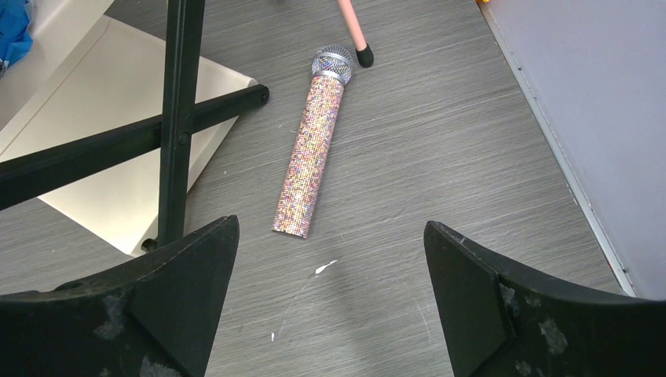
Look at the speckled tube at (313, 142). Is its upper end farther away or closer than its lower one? Farther away
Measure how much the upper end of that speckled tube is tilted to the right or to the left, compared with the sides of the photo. To the right by 15 degrees
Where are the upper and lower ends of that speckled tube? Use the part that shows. (339, 45) and (289, 234)
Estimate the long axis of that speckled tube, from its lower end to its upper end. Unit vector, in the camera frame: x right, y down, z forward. (0.22, -0.94, 0.26)
